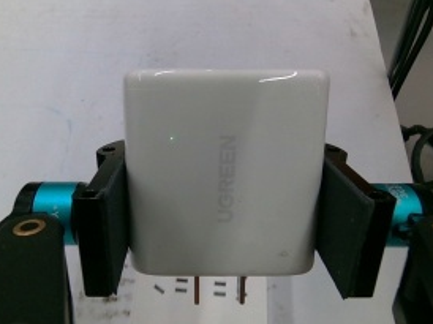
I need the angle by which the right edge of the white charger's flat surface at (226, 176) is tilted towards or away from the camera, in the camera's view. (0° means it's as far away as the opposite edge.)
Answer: 5 degrees away
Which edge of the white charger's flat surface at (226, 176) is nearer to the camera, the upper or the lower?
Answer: Upper
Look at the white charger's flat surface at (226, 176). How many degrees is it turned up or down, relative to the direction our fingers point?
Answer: 4 degrees up
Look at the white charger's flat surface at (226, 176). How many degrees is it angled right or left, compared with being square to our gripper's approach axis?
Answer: 2 degrees left
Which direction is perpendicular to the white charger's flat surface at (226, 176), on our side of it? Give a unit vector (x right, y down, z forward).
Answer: (0.06, 0.23, -0.97)
